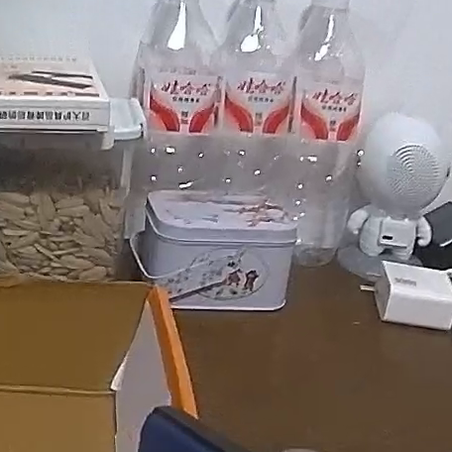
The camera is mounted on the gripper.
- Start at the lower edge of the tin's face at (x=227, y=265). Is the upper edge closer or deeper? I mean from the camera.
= closer
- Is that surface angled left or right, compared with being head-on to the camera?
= right
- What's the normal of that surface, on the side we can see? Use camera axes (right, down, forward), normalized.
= [0.29, 0.28, -0.91]
